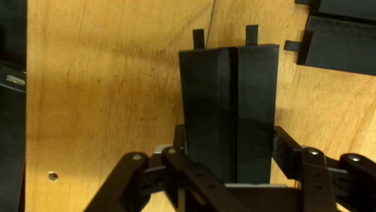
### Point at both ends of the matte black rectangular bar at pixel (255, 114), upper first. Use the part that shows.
(256, 45) and (254, 184)

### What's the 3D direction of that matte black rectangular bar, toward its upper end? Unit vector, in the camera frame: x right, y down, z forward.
(-0.09, -0.95, -0.31)

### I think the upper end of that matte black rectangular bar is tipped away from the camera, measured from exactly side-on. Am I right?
No.

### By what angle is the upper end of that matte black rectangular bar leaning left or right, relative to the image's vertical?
Right by 1°.

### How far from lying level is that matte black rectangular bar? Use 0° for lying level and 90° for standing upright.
6°.

